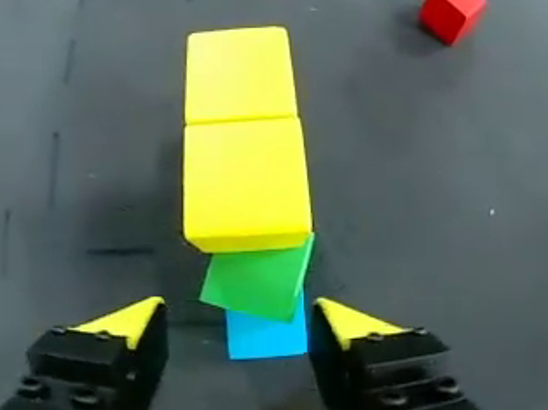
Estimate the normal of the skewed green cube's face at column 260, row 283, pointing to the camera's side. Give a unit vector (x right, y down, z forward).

(-0.01, -0.24, -0.97)

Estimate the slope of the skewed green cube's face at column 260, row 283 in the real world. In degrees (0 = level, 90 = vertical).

2°.

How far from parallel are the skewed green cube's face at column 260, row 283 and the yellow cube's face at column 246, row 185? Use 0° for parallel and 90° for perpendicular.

2°.

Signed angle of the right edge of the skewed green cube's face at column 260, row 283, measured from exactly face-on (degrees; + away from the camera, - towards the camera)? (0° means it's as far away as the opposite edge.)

-3

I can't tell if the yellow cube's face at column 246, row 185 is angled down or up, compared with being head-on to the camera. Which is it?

Up.

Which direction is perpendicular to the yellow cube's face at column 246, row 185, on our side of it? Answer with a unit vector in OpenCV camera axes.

(0.02, -0.26, -0.96)

